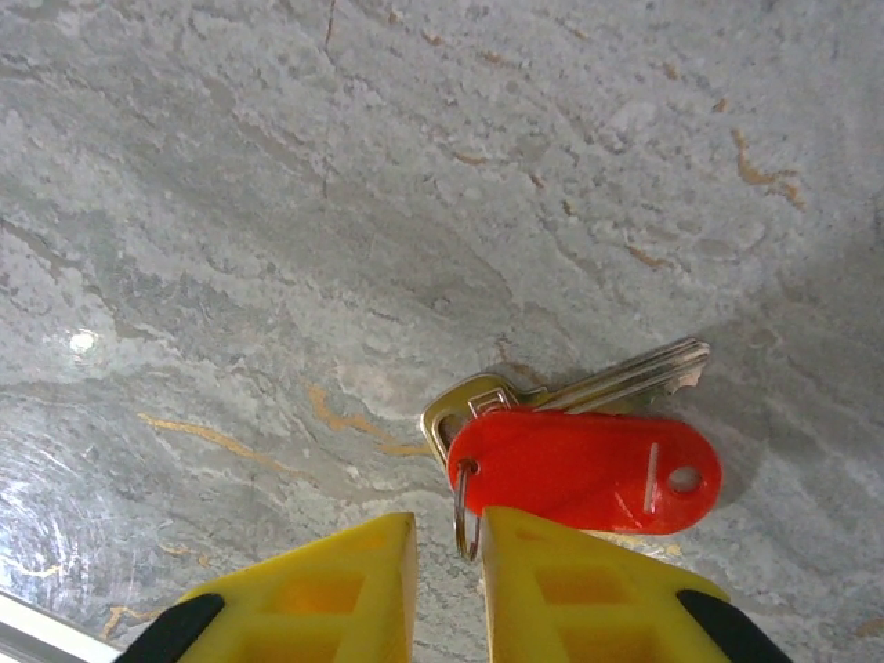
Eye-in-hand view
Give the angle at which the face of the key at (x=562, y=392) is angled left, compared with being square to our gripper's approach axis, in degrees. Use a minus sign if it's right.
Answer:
11
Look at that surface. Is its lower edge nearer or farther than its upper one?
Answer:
farther
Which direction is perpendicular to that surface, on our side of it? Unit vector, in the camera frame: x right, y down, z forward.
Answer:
[-0.20, 0.19, -0.96]
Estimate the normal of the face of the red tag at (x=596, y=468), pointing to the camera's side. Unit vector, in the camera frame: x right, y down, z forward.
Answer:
[-0.16, 0.15, -0.98]
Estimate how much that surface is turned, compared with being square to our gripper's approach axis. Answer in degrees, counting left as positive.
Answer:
9
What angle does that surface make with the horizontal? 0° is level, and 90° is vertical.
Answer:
4°
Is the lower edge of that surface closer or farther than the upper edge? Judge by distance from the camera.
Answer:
farther
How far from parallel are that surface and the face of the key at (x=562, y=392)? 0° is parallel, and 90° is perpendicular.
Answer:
3°
